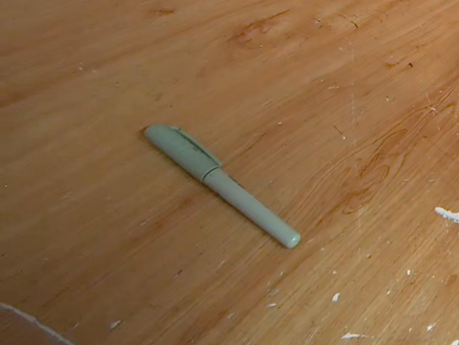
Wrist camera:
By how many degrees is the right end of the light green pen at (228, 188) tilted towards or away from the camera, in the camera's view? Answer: towards by 28°
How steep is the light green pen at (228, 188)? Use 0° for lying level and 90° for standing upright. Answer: 2°
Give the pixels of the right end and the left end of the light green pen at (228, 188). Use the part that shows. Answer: (296, 245) and (152, 124)
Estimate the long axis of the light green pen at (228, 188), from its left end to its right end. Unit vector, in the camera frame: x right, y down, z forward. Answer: [0.62, 0.63, -0.47]
